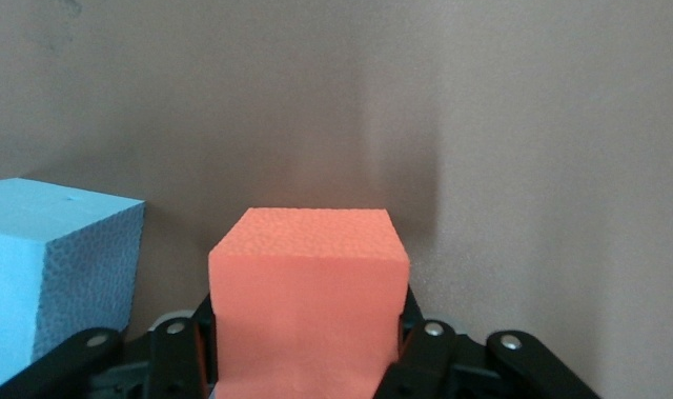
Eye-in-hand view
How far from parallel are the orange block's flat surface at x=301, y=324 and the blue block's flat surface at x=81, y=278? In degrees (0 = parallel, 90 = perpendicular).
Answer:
86 degrees
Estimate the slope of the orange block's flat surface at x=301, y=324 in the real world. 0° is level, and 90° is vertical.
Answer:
5 degrees
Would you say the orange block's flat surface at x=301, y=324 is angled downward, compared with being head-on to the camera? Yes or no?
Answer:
yes
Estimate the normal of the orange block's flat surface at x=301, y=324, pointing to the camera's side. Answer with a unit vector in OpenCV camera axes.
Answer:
x=0.02, y=0.26, z=-0.96
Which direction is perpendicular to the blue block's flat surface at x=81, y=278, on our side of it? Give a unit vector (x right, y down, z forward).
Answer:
x=0.98, y=0.18, z=-0.01
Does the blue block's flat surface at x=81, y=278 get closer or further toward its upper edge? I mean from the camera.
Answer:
closer
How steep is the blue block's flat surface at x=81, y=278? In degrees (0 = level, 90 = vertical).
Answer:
90 degrees
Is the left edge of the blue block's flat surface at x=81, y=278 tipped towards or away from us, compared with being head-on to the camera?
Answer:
towards
